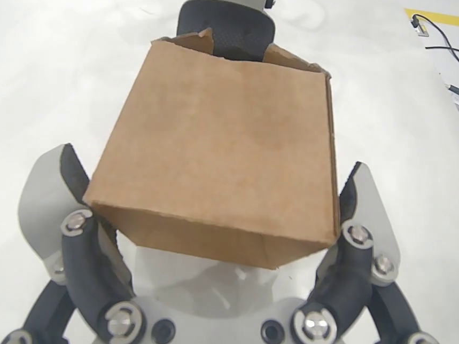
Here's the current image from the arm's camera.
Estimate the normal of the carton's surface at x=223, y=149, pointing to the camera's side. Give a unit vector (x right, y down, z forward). x=0.08, y=-0.46, z=-0.89
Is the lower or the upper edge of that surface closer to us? lower
